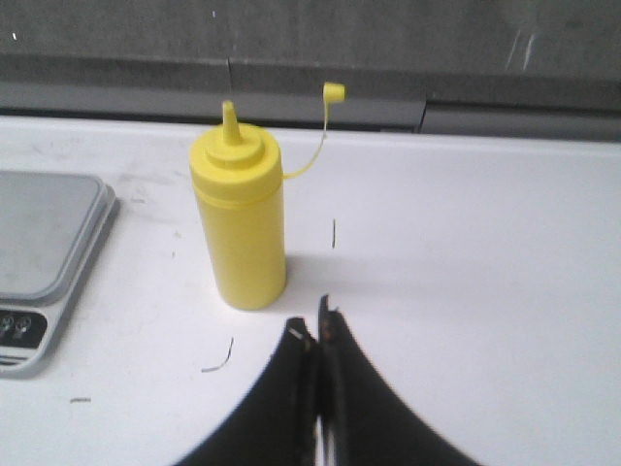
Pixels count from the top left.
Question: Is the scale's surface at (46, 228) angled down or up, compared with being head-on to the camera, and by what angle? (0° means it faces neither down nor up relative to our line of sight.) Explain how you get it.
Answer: Normal (right, down, forward): x=0.05, y=-0.63, z=-0.78
Result: up by 42 deg

